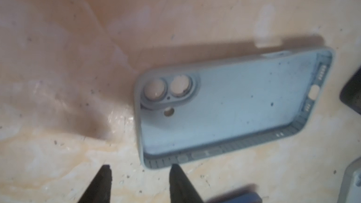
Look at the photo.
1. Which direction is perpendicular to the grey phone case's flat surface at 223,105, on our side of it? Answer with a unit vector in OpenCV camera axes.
x=0.42, y=0.47, z=-0.78
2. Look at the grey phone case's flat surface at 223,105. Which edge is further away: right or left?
The right edge.
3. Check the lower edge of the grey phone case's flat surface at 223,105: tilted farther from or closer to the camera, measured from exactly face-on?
Farther from the camera.
